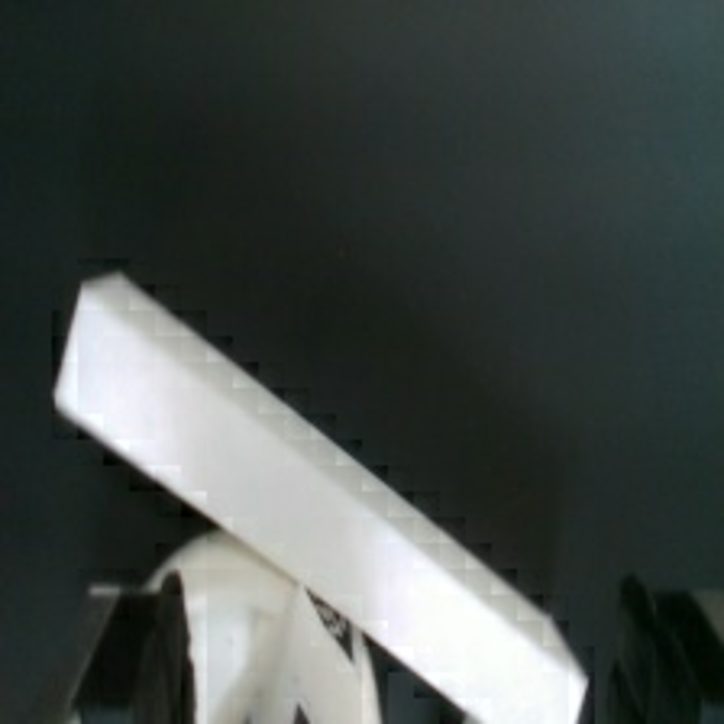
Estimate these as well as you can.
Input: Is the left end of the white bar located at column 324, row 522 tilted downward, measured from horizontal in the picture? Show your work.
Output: Ends: left column 69, row 331; right column 577, row 714
Result: nope
